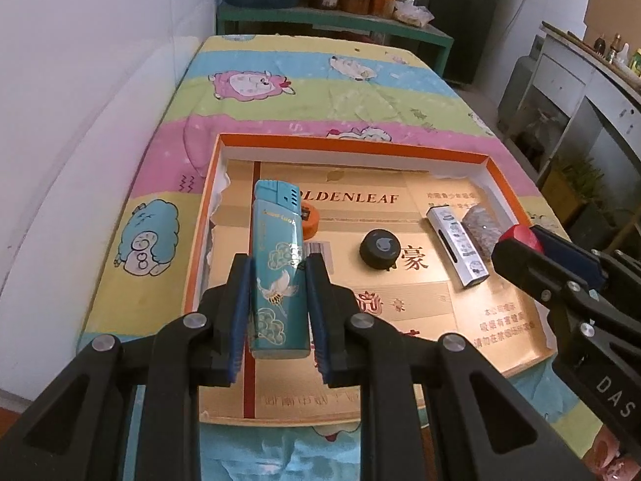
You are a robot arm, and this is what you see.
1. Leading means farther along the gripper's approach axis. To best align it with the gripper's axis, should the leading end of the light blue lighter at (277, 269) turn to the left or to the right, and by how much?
Turn it right by 2 deg
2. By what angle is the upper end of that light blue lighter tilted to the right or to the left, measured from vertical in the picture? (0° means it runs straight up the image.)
Left by 2 deg
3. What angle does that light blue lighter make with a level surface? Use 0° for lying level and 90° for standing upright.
7 deg
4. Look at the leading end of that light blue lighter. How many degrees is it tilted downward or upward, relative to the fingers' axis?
Up by 36 deg
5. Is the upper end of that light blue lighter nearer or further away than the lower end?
Further away
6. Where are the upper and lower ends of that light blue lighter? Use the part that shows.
(273, 179) and (280, 358)
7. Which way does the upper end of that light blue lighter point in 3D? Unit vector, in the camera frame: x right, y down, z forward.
[-0.11, -0.88, 0.46]
